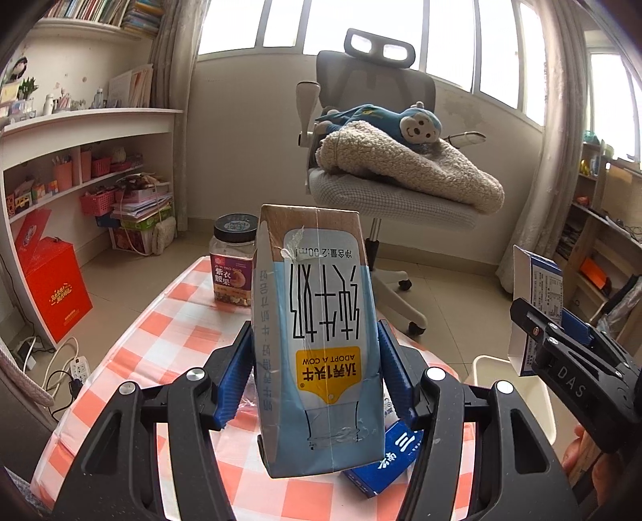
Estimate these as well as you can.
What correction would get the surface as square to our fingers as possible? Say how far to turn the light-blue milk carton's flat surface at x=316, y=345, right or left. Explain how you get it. Normal (right, down, forward): [0.25, -0.36, -0.90]
Fingers: [-0.03, -0.25, 0.97]
Result: Turn it left by 16 deg
